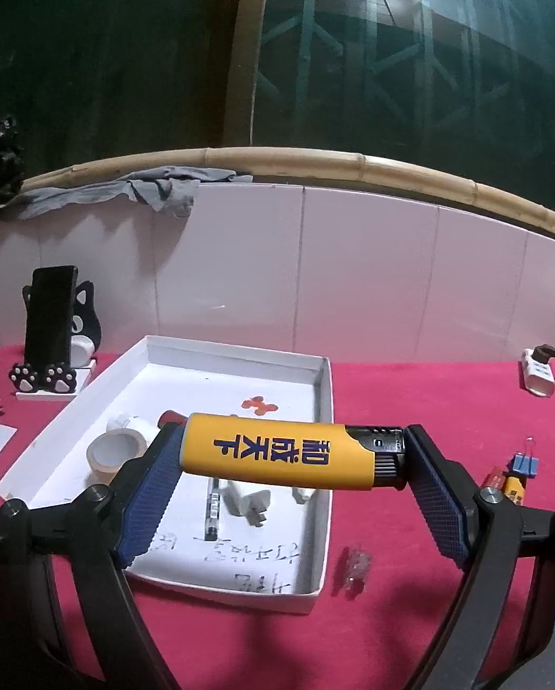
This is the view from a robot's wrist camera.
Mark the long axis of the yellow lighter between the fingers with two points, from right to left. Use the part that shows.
(406,462) and (182,438)
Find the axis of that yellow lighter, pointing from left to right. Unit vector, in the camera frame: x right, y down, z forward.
(0.99, 0.09, -0.12)
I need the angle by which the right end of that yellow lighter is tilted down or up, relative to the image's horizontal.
6° down
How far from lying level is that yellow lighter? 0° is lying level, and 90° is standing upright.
1°
